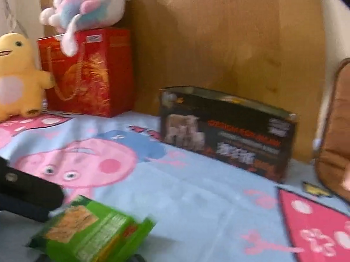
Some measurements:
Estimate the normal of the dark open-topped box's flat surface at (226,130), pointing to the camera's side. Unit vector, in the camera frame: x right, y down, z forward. (-0.44, 0.20, -0.88)
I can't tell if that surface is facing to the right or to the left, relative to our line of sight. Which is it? Left
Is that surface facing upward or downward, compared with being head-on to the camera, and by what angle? Down by 11 deg
